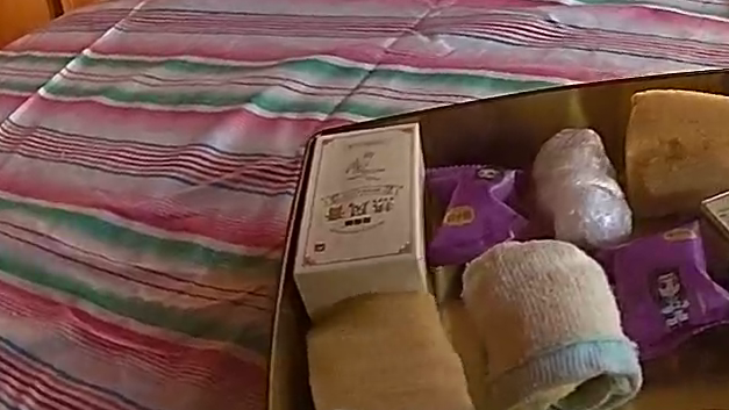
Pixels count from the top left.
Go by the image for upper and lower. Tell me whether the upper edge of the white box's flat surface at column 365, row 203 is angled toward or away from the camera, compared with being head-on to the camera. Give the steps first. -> Normal (right, down, forward): x=-0.22, y=-0.76, z=-0.61
Result: away from the camera
